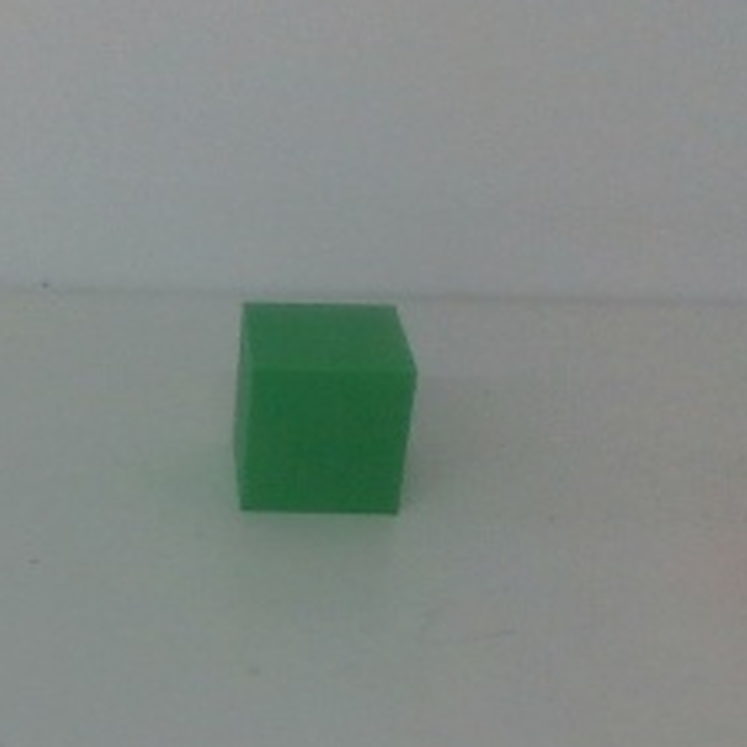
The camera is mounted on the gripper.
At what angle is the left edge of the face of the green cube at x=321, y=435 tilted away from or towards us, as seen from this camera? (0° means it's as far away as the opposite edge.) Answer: 3° towards us
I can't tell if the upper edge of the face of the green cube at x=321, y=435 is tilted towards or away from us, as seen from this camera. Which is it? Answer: Towards us
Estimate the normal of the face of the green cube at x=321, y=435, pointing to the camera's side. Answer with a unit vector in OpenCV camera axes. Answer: (0.07, 0.46, -0.89)
